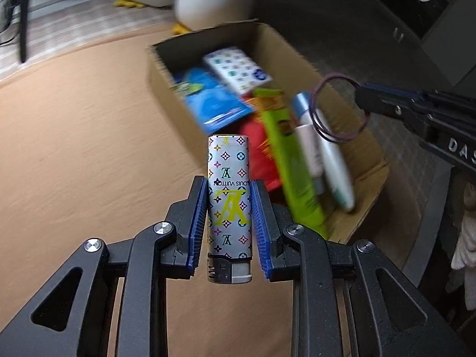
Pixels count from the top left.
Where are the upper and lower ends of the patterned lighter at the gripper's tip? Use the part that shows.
(227, 134) and (230, 283)
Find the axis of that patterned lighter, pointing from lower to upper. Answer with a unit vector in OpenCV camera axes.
x=-0.03, y=-0.98, z=0.18
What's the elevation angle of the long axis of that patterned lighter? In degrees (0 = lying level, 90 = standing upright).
9 degrees
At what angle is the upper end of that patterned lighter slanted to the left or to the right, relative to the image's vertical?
1 degree to the left
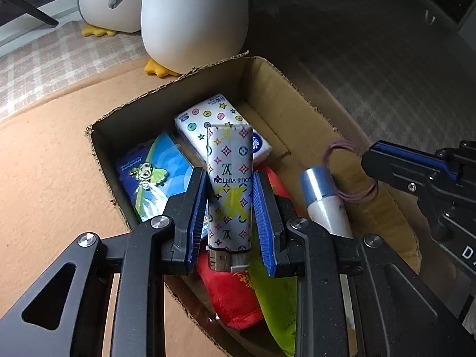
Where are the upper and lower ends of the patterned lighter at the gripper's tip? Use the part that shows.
(231, 123) and (230, 271)
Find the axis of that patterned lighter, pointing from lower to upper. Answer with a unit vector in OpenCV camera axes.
x=0.01, y=-0.98, z=-0.19
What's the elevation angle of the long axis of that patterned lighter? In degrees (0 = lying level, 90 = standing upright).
30 degrees
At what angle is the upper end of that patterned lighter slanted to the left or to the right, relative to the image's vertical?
0 degrees
